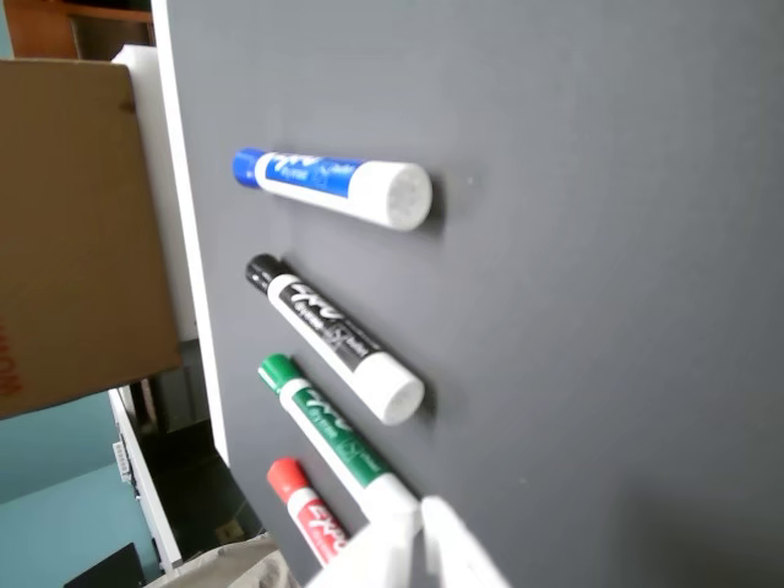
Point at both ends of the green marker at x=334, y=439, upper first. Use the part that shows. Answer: x=266, y=358 and x=408, y=527
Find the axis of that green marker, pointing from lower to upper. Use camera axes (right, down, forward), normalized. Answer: (-0.63, -0.43, 0.65)
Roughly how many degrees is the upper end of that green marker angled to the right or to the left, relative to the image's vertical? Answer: 40° to the left
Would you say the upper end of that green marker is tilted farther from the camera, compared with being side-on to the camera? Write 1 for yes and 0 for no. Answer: 1
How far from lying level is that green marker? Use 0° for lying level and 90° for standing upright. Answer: 2°
